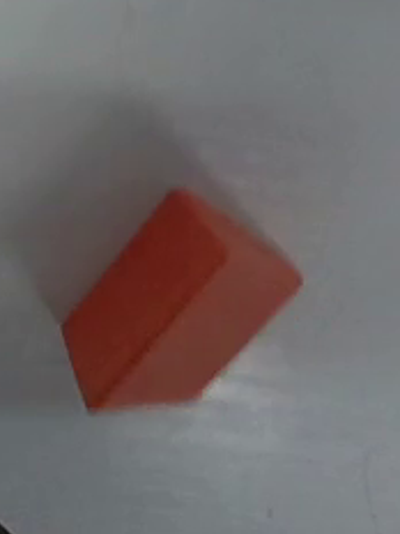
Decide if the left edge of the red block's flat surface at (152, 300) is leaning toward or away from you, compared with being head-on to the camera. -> Away from me
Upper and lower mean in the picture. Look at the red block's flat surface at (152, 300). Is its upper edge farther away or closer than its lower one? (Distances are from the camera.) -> Farther away
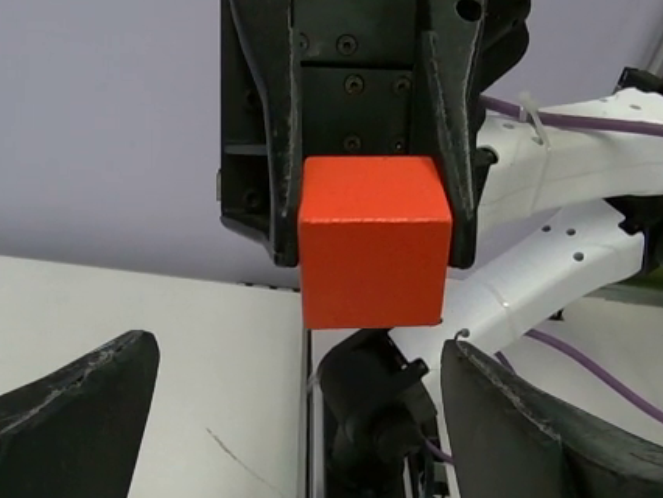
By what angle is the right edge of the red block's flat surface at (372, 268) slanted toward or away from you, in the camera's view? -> Away from me by 5°
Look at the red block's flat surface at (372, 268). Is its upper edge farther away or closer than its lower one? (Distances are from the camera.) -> Closer
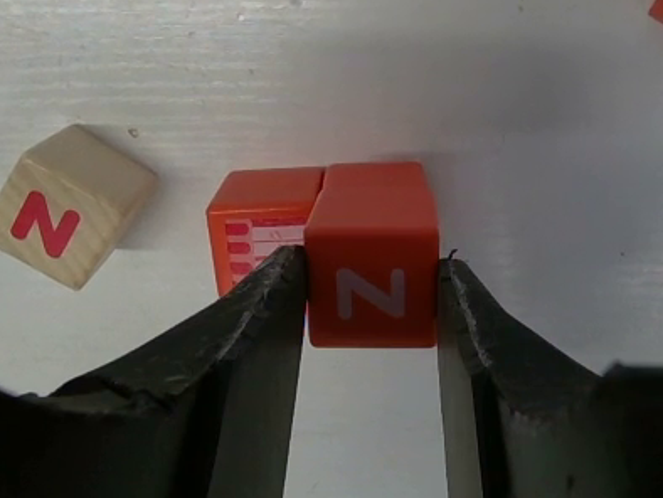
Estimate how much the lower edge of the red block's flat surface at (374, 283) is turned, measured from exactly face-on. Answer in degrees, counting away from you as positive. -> 24
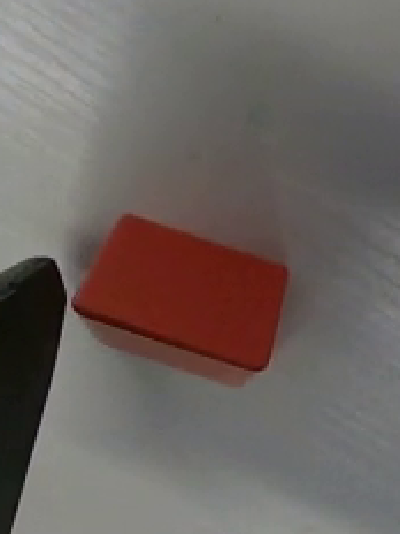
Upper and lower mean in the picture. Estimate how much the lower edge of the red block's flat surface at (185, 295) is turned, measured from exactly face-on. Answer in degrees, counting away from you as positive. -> -32
